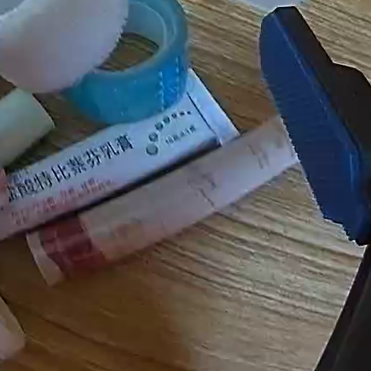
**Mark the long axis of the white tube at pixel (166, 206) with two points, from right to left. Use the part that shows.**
(291, 137) and (36, 262)

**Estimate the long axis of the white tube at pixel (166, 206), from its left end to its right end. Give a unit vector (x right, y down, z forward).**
(0.85, -0.45, 0.28)

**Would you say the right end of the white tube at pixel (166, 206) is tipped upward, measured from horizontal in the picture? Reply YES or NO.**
YES

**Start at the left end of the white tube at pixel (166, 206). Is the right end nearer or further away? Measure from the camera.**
further away

